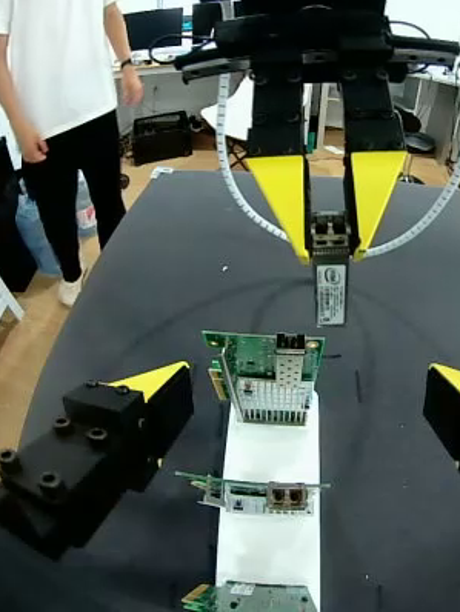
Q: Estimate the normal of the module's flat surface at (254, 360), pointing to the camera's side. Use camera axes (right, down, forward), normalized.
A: (-0.22, 0.72, -0.66)
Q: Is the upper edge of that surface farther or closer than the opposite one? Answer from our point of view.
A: closer
